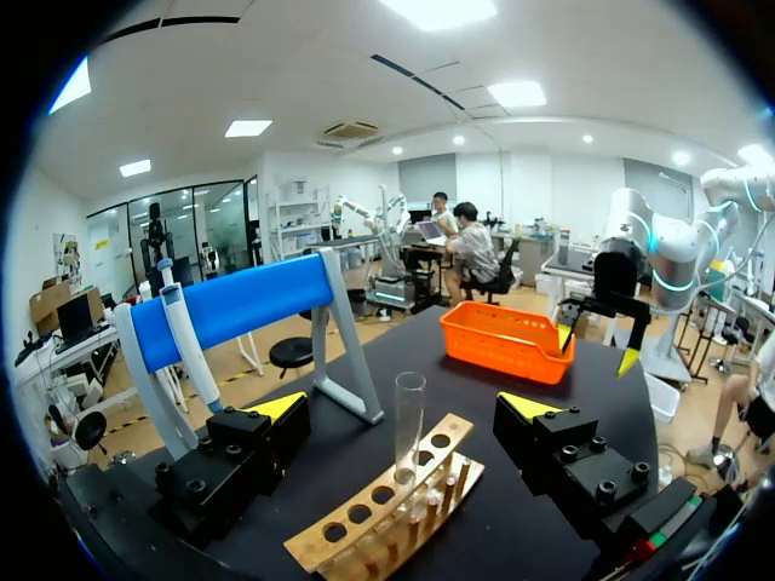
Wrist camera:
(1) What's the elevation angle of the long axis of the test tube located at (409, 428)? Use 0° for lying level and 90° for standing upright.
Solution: 87°
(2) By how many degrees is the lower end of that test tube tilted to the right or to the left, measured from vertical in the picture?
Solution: to the left by 3°
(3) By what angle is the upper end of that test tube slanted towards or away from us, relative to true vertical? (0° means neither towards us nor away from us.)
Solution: away from us by 1°
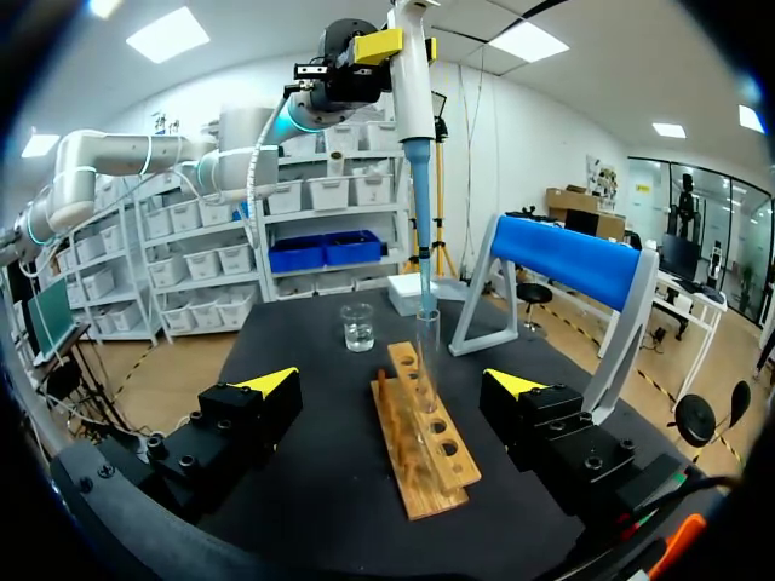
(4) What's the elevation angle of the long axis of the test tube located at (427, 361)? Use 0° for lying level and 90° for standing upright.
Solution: 87°
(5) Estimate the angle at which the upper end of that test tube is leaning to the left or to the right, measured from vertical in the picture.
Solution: 0°
